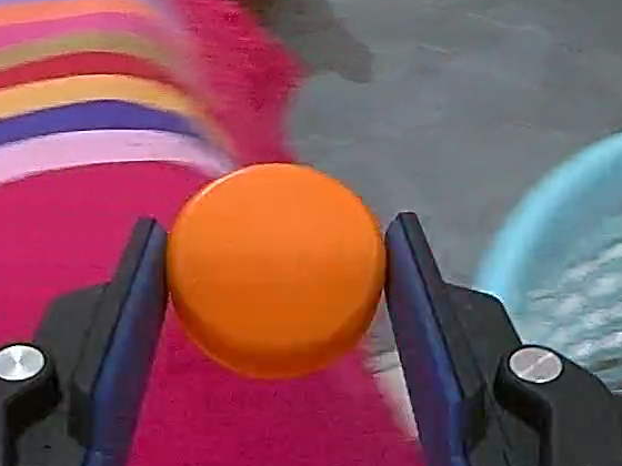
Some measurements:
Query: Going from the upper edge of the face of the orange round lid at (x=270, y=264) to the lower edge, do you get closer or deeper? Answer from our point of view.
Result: Closer.
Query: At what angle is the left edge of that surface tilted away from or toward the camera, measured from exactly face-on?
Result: Toward the camera by 3 degrees.
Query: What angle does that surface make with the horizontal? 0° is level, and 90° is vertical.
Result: 17 degrees.
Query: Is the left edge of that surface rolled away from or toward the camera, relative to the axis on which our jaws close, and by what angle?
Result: Toward the camera by 2 degrees.
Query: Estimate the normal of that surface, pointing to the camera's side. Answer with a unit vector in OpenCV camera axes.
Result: x=0.10, y=-0.42, z=-0.90
